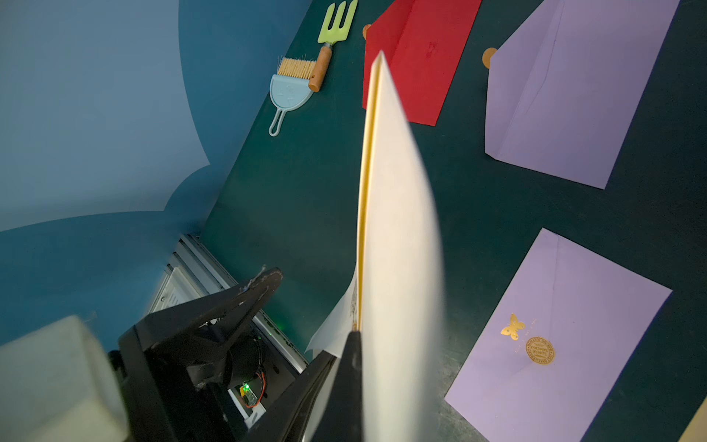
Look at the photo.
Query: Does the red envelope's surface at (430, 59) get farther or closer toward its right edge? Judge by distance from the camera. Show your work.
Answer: Normal (right, down, forward): [-0.41, -0.16, -0.90]
Result: Closer.
